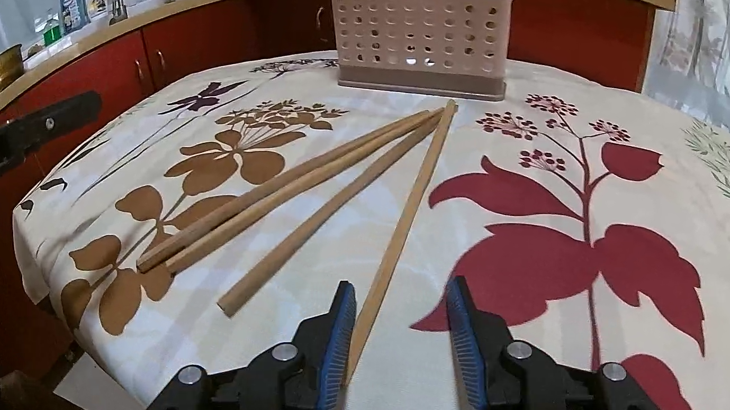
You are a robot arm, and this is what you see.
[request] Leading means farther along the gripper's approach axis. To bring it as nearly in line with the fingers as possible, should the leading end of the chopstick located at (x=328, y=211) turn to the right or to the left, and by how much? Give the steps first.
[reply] Ends: right (x=439, y=115); left (x=222, y=310)
Axis, left to right (right, down, forward): (0.57, -0.55, 0.62)
Fingers: (0.10, -0.24, 0.97)
Result: turn it 32 degrees to the left
